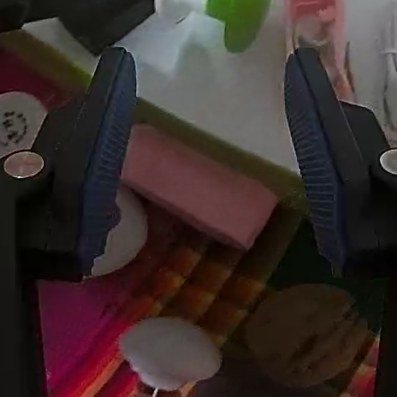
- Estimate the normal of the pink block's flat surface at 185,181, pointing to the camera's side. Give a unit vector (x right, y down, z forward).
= [-0.07, -0.14, -0.99]
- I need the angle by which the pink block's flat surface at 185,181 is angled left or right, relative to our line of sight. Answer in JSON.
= {"direction": "left", "degrees": 5}
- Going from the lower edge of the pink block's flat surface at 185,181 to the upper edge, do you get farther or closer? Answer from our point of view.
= Farther.
